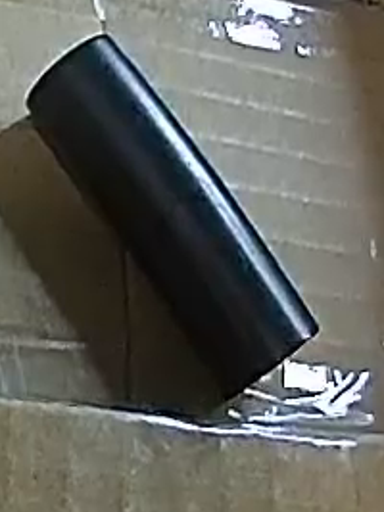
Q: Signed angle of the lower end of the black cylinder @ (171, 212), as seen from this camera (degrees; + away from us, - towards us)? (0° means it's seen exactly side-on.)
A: -7
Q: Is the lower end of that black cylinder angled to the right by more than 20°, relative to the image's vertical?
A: Yes.
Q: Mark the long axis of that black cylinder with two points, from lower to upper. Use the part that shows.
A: (274, 372) and (58, 57)
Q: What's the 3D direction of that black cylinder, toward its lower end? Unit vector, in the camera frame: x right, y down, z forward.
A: (0.59, 0.81, -0.09)
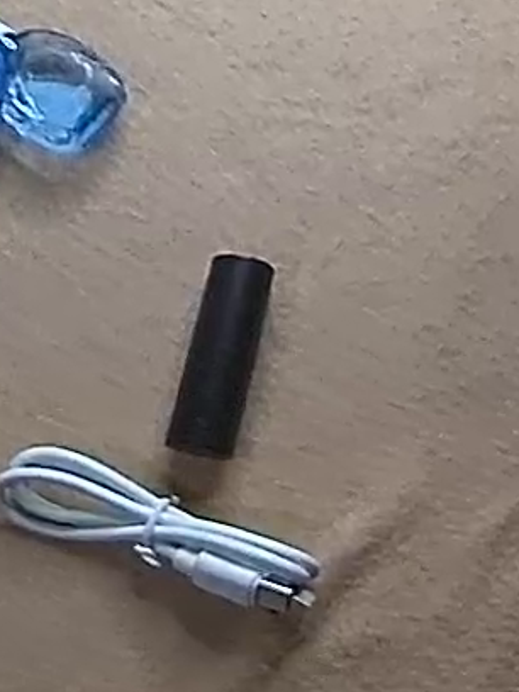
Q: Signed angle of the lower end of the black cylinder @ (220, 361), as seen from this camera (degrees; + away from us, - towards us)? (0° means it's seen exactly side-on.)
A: -8
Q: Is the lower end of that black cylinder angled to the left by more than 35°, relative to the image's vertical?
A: No.
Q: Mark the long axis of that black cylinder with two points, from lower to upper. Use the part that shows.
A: (192, 467) and (247, 255)
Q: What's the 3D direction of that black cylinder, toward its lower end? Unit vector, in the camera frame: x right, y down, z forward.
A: (-0.21, 0.97, -0.15)
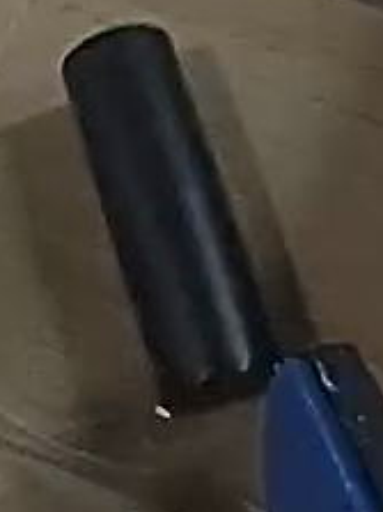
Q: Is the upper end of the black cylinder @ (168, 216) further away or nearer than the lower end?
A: Further away.
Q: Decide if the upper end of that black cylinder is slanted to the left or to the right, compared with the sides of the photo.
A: Left.
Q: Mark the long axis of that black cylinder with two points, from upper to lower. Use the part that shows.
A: (105, 31) and (228, 402)
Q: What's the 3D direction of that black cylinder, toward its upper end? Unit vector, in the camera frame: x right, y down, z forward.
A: (-0.30, -0.90, 0.31)
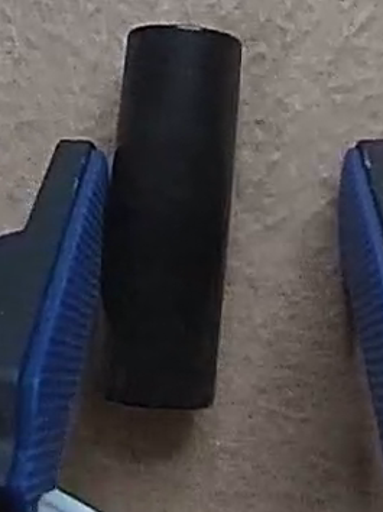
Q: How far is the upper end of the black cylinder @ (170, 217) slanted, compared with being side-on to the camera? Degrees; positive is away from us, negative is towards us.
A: -4
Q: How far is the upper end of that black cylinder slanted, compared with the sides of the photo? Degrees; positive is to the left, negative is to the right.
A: -6
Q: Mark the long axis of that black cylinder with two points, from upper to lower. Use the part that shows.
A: (189, 26) and (151, 408)
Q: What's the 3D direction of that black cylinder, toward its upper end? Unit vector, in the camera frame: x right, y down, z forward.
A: (0.10, -0.99, -0.10)
